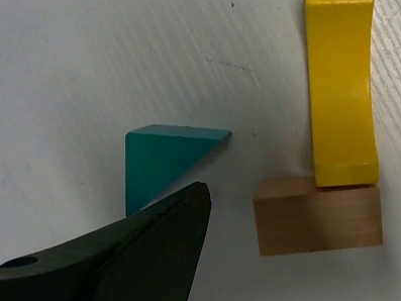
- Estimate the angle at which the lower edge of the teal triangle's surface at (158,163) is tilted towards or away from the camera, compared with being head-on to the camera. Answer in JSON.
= {"direction": "away", "degrees": 12}
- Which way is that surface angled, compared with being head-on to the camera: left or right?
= Left.
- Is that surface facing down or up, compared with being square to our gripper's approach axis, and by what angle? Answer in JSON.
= {"direction": "up", "degrees": 42}
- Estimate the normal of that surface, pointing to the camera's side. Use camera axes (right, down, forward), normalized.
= (-0.27, 0.17, -0.95)
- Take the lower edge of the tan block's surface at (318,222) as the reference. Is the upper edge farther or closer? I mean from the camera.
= Closer.
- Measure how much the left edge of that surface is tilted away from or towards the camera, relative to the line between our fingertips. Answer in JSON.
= {"direction": "none", "degrees": 0}
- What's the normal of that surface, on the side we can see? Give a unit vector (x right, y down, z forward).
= (-0.29, 0.18, -0.94)
